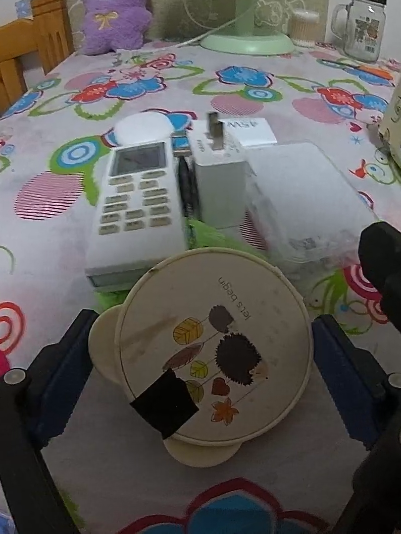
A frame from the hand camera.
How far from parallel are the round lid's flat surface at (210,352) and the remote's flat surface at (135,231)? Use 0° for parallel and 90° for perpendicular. 24°
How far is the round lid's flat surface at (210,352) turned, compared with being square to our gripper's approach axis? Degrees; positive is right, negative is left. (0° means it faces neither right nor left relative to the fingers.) 9
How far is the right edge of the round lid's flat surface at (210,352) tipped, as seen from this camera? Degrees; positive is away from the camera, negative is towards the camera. 9
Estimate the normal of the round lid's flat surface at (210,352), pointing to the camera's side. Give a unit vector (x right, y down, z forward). x=0.13, y=-0.26, z=-0.96
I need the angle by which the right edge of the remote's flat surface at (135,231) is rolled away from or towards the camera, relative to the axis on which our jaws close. 3° towards the camera
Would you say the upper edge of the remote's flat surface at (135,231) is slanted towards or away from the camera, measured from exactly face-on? away from the camera
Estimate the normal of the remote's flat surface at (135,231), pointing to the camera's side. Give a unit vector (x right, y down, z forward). x=-0.05, y=-0.60, z=-0.80
